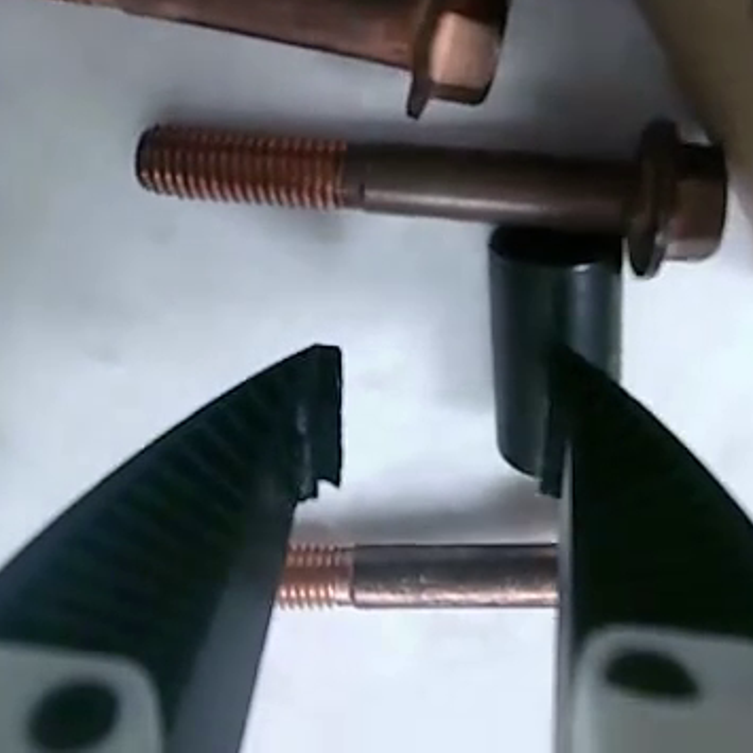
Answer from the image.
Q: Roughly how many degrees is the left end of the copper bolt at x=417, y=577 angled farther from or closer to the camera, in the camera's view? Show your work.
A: Ends: left x=279, y=578; right x=556, y=576
Axis, right to left (right, down, forward): x=-1.00, y=0.01, z=0.03
Result: 0°
